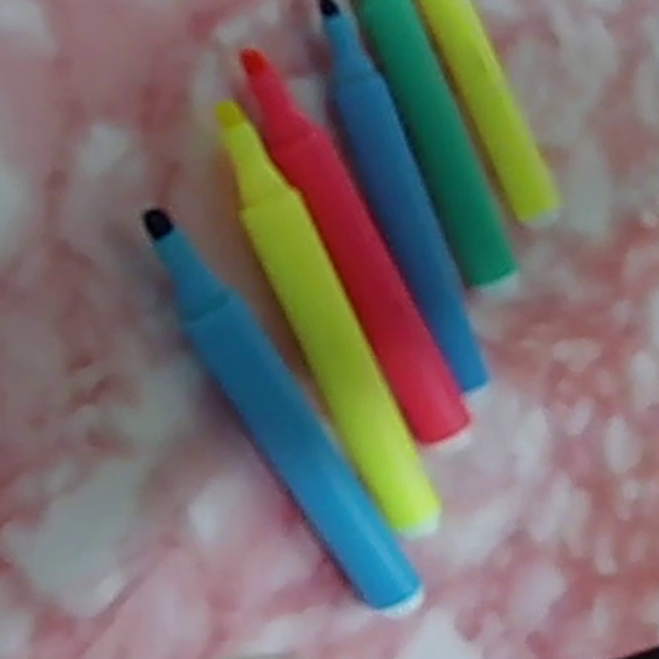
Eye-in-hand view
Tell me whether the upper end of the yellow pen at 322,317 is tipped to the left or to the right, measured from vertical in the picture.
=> Left
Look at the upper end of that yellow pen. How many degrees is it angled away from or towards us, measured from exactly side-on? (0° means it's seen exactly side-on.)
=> Towards by 13°
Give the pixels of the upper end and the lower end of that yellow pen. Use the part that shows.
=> 225,101 and 419,533
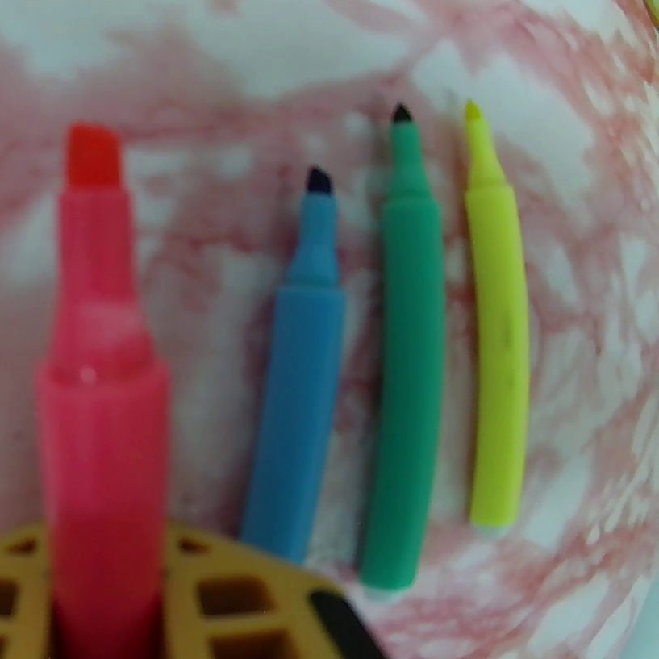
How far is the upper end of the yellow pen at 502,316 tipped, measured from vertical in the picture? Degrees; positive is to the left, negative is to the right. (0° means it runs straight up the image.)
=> 3
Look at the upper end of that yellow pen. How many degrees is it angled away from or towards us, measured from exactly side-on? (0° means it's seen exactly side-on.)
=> Towards by 2°
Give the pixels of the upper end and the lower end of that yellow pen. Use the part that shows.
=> 469,101 and 491,532
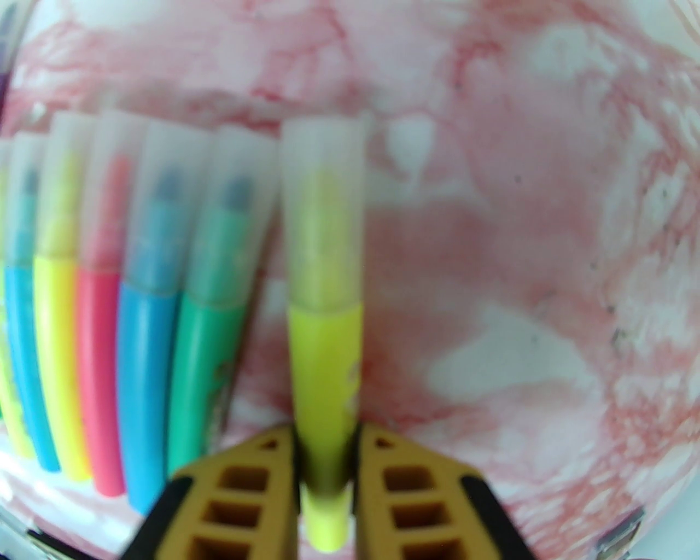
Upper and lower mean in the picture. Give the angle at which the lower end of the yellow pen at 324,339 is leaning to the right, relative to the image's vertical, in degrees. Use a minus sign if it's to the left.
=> 0
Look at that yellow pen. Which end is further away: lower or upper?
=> Lower
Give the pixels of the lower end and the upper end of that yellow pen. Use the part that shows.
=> 325,552 and 324,116
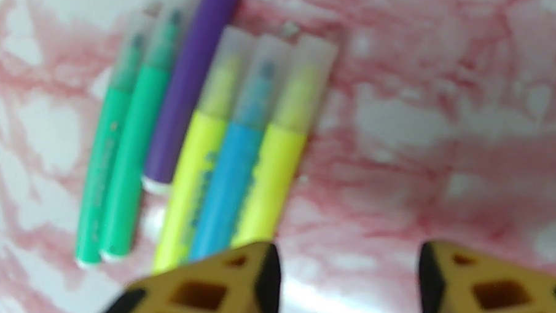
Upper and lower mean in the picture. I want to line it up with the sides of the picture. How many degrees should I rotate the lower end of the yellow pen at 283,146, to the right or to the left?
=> Turn it right by 19°
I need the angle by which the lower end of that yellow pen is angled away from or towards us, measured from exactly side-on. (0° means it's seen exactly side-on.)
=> Away by 6°
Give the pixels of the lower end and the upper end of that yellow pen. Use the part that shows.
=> 248,252 and 322,39
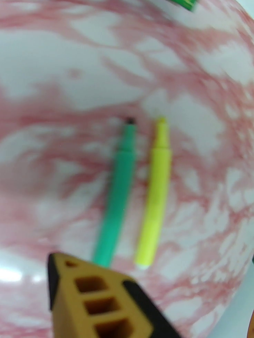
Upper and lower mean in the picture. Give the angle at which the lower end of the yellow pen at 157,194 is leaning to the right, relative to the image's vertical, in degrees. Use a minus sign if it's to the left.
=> -8
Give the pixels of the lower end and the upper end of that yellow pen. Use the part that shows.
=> 141,269 and 162,117
